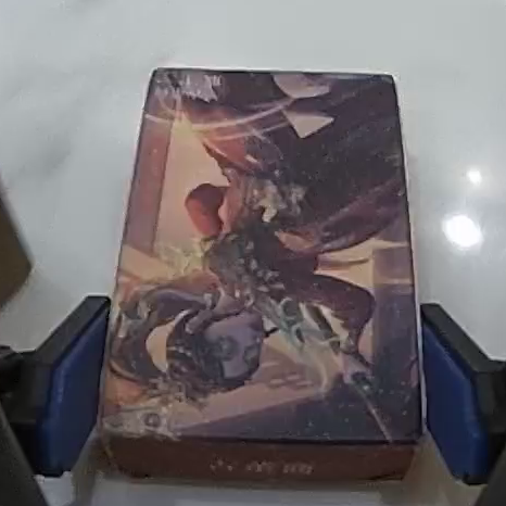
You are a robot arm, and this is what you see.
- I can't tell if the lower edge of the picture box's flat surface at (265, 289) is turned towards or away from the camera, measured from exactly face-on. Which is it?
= Towards.
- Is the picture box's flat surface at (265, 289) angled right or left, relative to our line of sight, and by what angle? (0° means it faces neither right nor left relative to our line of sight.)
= 1 deg left.
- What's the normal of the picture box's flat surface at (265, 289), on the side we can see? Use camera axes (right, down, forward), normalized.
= x=-0.02, y=-0.53, z=-0.85
